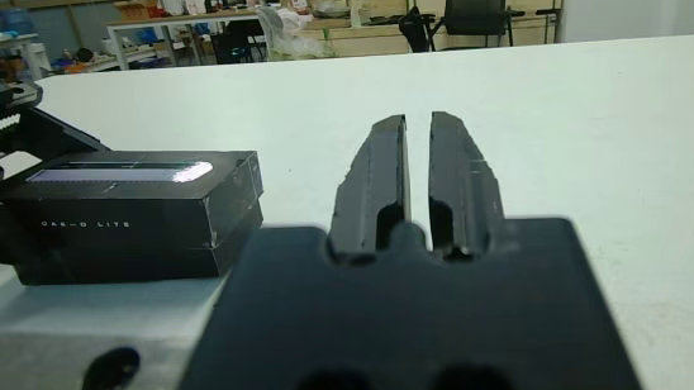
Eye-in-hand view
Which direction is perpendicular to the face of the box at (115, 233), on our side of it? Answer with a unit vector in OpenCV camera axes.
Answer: (-0.19, 0.49, -0.85)
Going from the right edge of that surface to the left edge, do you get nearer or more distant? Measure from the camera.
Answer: more distant
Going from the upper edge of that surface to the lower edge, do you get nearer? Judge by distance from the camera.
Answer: nope
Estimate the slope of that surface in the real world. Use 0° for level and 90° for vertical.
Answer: 89°
